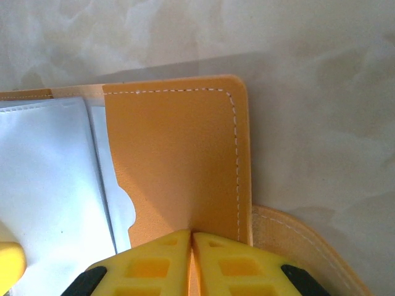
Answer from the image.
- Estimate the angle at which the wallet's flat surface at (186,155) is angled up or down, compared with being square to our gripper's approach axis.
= Up by 7 deg.
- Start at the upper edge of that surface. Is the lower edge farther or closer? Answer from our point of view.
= Farther.
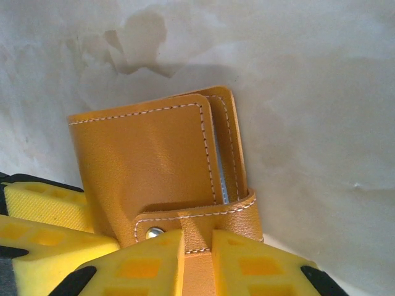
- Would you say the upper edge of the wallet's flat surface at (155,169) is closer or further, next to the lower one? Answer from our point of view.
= Closer.
